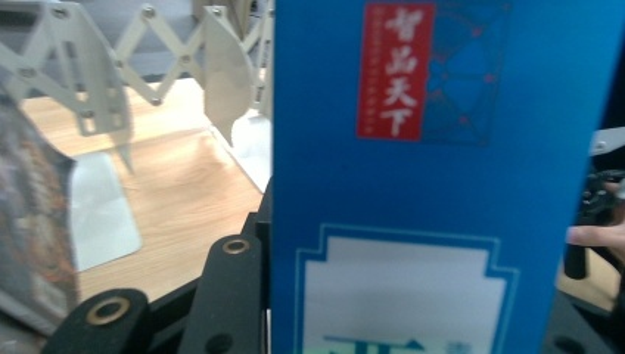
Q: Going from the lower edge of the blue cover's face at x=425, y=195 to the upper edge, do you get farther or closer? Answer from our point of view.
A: Closer.
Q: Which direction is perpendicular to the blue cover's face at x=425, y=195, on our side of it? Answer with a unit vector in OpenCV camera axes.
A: x=-0.15, y=0.28, z=-0.95
